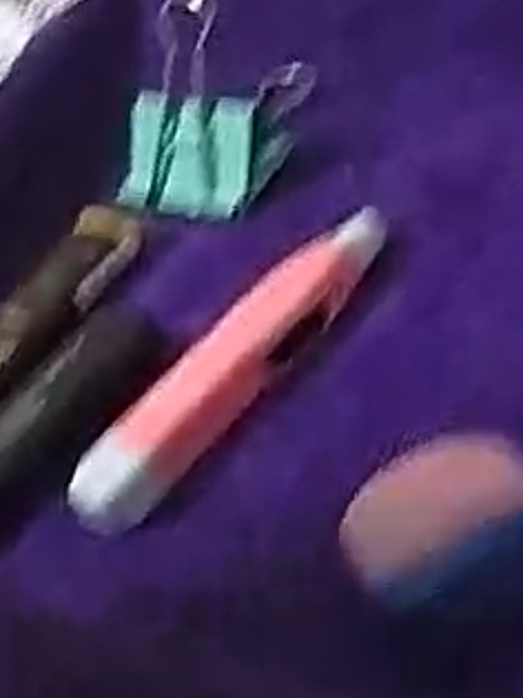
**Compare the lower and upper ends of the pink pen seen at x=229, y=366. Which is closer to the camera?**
lower

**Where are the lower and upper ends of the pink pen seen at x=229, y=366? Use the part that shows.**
x=81, y=520 and x=382, y=216

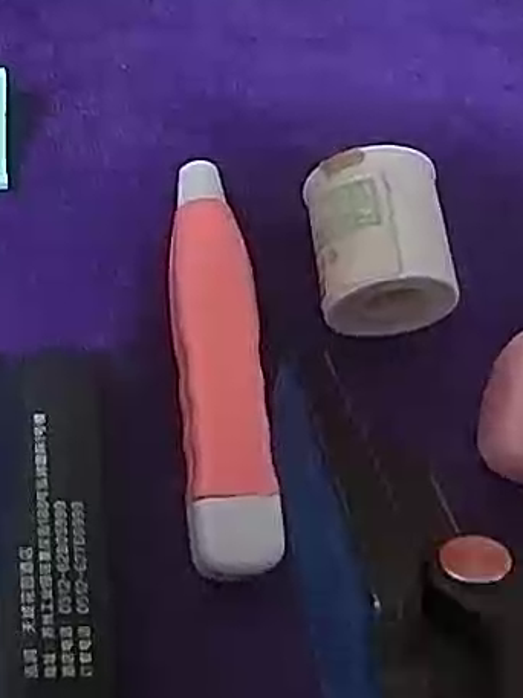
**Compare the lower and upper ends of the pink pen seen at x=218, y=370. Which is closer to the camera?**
lower

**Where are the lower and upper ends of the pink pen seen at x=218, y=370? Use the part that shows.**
x=239, y=578 and x=195, y=160

